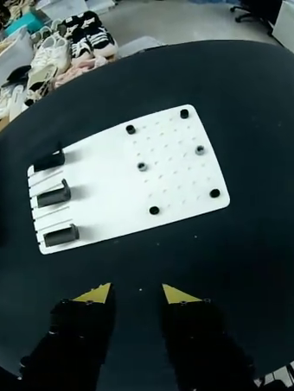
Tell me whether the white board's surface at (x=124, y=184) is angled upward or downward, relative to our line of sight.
Up.
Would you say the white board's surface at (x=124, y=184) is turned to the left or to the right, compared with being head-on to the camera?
Left.
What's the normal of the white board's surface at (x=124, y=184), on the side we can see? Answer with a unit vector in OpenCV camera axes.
x=-0.16, y=-0.13, z=-0.98
